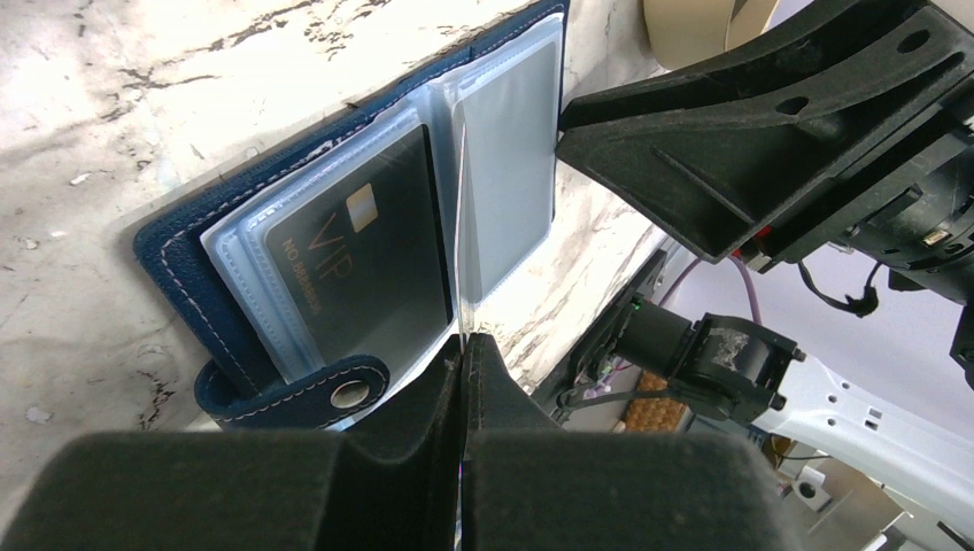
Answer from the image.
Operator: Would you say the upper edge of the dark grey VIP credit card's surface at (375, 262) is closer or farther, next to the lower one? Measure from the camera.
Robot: closer
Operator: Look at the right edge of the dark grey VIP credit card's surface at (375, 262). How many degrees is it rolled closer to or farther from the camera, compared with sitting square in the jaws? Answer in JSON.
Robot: {"direction": "farther", "degrees": 53}
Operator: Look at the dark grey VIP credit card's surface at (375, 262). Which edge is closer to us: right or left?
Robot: left
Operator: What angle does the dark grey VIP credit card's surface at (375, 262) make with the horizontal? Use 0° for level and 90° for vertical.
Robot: 2°
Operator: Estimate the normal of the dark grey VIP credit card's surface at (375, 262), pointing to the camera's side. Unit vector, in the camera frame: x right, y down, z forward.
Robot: x=0.80, y=0.39, z=-0.45
